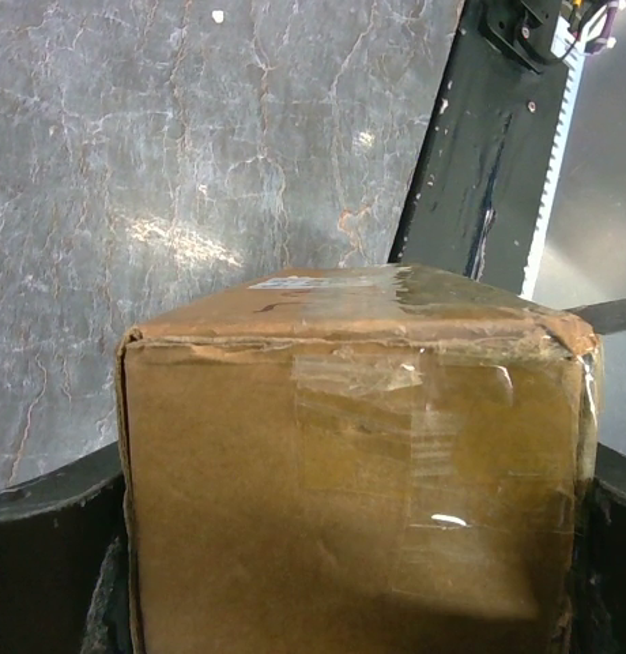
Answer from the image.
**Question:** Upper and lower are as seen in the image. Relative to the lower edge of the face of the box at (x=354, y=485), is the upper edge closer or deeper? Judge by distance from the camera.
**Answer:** Closer.

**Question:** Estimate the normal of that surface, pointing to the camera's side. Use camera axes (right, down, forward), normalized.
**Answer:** [-0.05, 0.15, -0.99]

